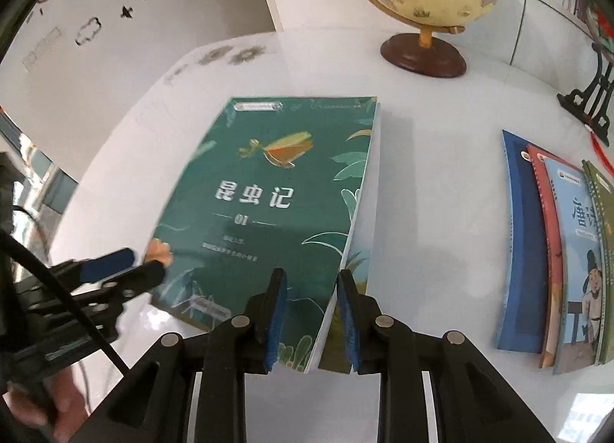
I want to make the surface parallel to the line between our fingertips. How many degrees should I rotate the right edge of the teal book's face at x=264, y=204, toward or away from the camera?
turn it 12 degrees away from the camera
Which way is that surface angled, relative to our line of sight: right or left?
left
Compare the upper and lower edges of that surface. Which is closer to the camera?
the lower edge
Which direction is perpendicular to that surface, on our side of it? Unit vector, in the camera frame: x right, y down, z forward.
[-0.22, -0.42, -0.88]
